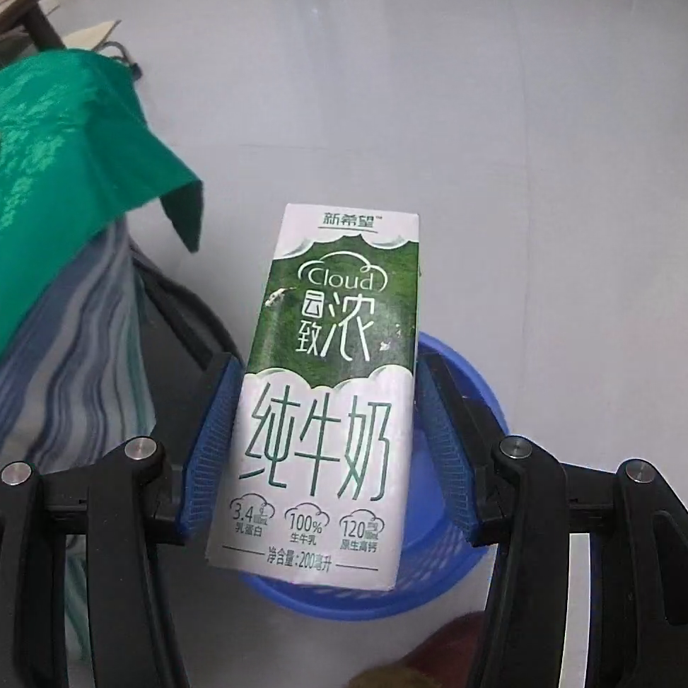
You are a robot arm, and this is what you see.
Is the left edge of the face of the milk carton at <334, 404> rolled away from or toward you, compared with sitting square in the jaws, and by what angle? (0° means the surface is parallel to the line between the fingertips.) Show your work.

Normal (right, down, forward): (0.01, -0.43, -0.90)
Line between the fingertips: (1.00, 0.00, 0.05)
Result: 2° away

